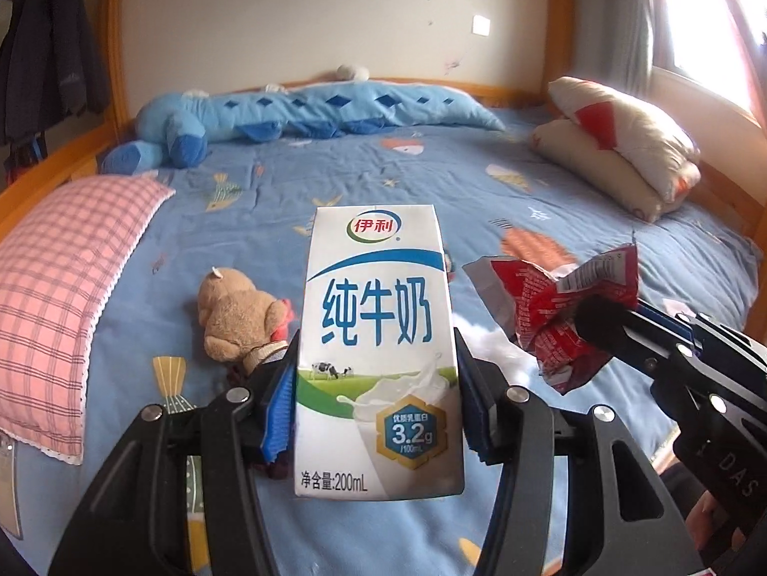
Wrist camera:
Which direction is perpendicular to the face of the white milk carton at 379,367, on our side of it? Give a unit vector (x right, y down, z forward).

x=0.02, y=-0.45, z=-0.89

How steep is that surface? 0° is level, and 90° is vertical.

21°.

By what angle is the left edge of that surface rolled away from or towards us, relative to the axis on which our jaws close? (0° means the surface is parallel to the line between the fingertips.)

1° away from us.

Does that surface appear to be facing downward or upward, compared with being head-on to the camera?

Upward.

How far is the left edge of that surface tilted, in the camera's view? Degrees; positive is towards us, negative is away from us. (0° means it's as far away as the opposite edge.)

0

